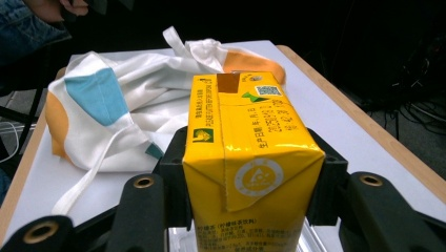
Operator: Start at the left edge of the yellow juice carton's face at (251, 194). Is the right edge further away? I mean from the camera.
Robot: Yes
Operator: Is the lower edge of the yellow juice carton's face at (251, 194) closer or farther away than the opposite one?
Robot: Farther away
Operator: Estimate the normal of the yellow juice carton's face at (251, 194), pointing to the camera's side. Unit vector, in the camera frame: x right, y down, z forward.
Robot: [0.08, 0.52, -0.85]
